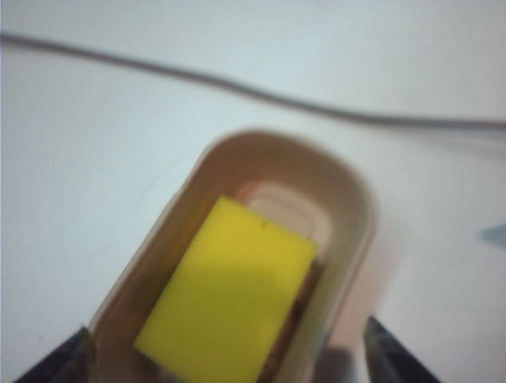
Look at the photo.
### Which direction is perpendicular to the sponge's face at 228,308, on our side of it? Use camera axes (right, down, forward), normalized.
x=-0.06, y=-0.37, z=-0.93

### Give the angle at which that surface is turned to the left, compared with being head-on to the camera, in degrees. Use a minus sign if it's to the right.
7

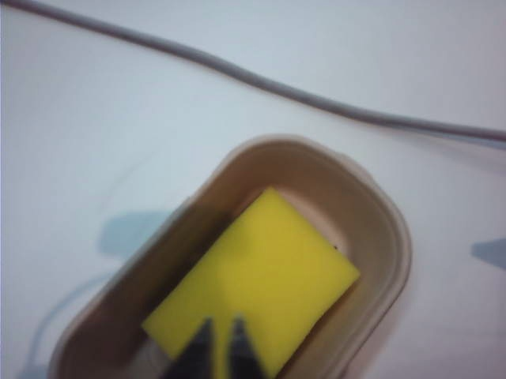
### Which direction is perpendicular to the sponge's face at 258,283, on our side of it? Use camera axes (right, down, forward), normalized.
x=0.05, y=-0.22, z=-0.97

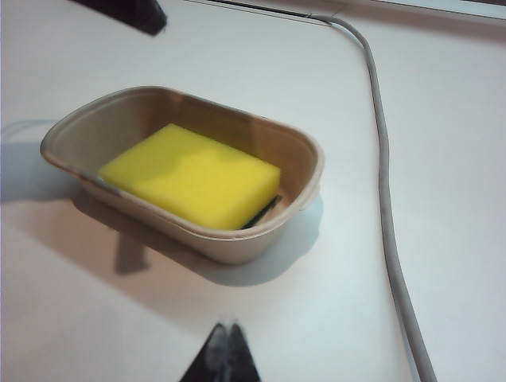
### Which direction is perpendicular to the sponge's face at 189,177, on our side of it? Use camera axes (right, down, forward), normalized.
x=-0.01, y=-0.73, z=-0.69

